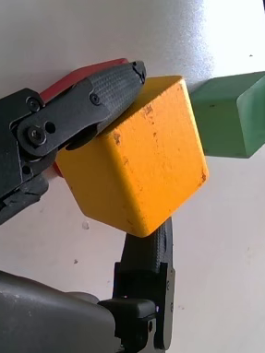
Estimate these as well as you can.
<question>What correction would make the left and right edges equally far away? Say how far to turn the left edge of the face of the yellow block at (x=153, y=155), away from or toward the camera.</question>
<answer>turn it away from the camera by 45 degrees</answer>
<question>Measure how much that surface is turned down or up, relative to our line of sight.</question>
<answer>down by 4 degrees</answer>
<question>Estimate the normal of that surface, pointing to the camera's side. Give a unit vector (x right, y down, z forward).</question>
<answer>(0.66, 0.09, -0.74)</answer>
